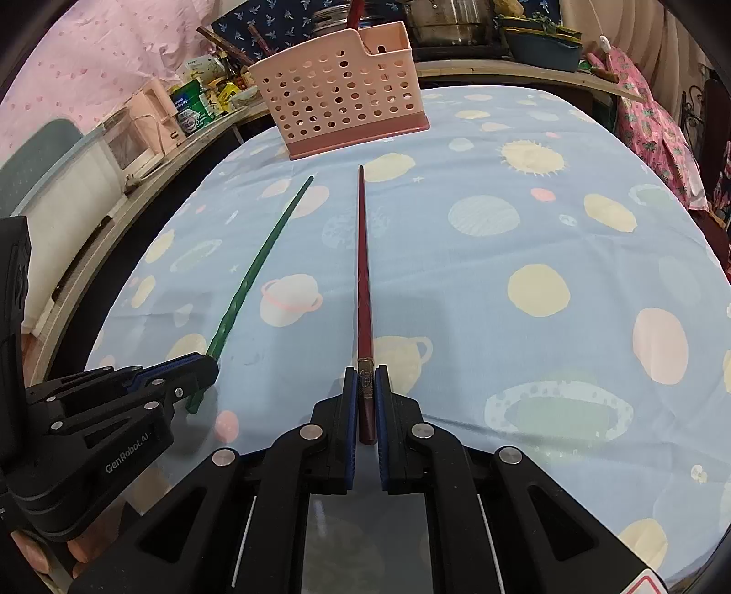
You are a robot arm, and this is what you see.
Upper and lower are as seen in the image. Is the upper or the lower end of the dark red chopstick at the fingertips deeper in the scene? Upper
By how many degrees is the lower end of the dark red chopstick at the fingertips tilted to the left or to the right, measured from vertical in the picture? 1° right
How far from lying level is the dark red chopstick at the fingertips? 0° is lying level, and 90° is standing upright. 1°
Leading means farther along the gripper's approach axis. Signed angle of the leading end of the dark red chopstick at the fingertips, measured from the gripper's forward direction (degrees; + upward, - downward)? 38
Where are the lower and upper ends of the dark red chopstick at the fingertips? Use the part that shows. x=367, y=444 and x=361, y=165
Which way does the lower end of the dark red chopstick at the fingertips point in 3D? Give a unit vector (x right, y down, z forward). x=0.02, y=0.77, z=-0.64
